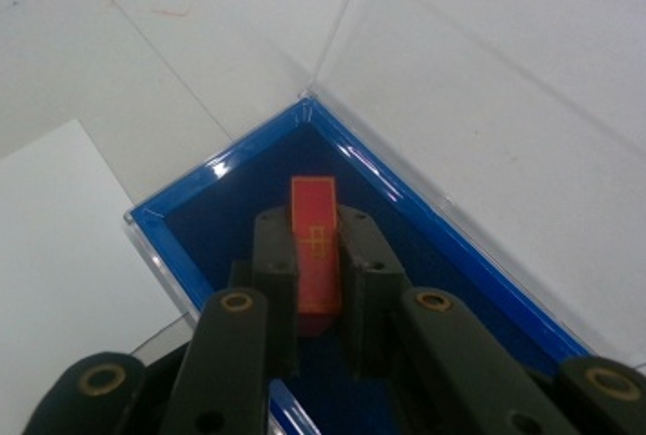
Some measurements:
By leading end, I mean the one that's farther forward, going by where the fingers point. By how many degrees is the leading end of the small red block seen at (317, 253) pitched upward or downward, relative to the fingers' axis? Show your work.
Ends: upper (312, 175); lower (321, 334)
Axis, lower to upper (right, down, forward): [-0.06, -0.90, 0.42]
Fingers: [-0.12, -0.31, 0.94]
Result: upward by 47 degrees
